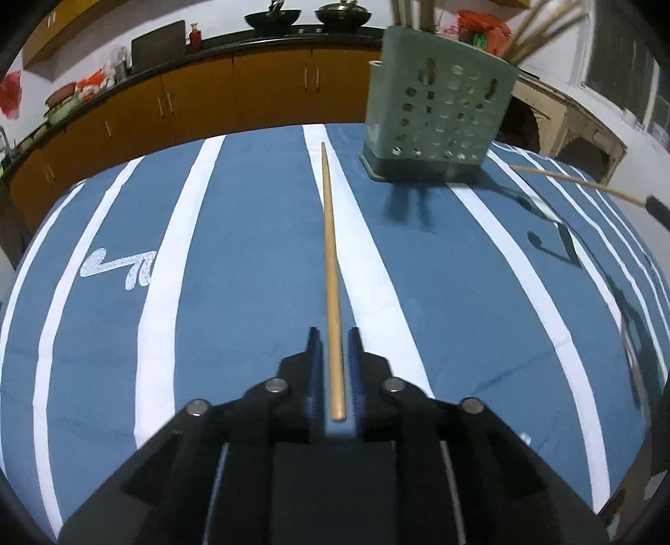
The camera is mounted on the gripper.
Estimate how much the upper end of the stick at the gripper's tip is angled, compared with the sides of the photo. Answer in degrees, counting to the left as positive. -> 3
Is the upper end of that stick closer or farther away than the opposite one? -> Farther away.
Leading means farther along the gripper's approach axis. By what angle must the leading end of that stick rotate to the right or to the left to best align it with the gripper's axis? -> Turn it 3 degrees to the right.
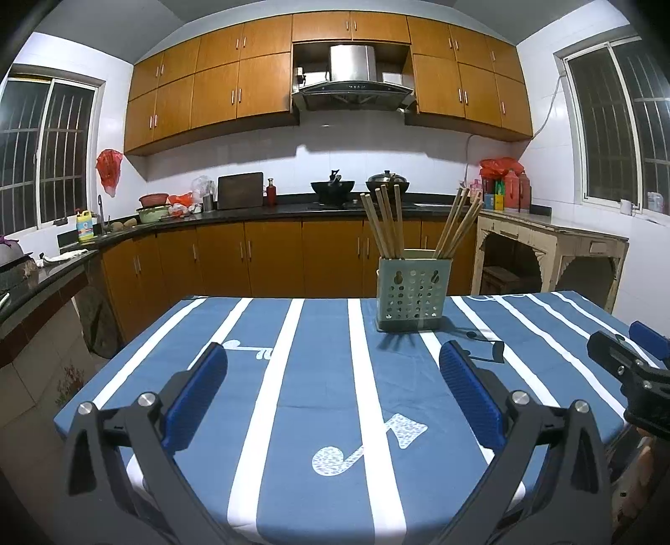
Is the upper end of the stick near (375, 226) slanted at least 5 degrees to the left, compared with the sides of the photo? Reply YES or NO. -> YES
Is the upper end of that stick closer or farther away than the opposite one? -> Closer.
